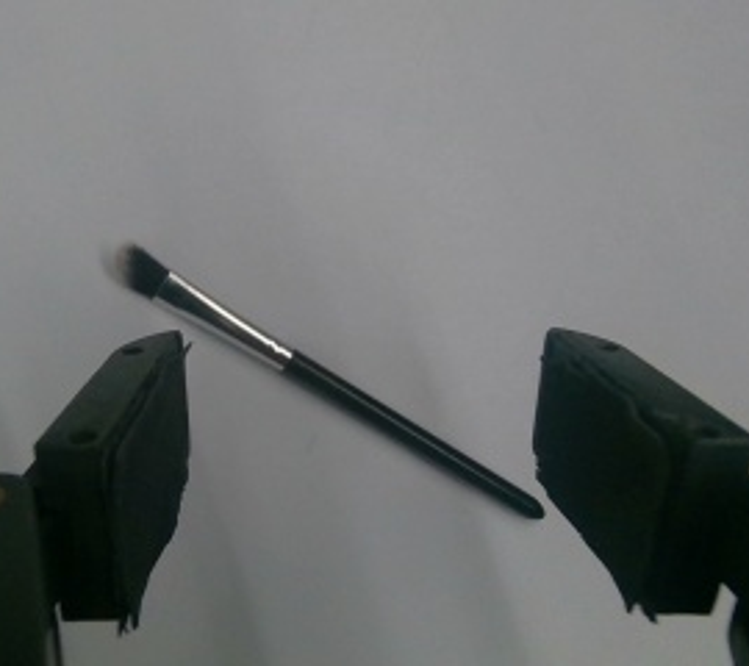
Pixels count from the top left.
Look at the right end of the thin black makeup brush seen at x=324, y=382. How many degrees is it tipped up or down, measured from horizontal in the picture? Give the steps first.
Ends: right x=542, y=516; left x=116, y=254
Result: 32° down
